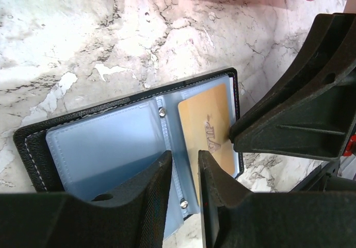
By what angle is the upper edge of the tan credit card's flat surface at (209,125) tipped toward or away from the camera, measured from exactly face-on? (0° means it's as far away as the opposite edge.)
7 degrees toward.

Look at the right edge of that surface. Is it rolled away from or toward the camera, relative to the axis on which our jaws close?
Away.

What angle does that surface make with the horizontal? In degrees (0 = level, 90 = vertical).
2 degrees.

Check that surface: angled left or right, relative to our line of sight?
Right.

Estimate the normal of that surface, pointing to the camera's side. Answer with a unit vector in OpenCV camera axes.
x=0.62, y=0.08, z=-0.78

